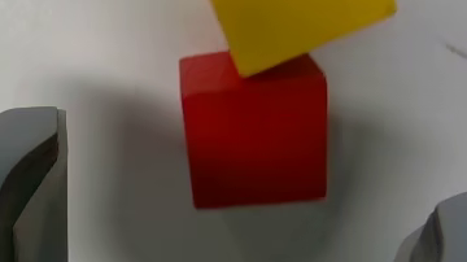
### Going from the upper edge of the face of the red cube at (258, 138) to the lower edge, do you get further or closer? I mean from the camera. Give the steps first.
Normal (right, down, forward): [0.11, 0.37, -0.92]
Result: further

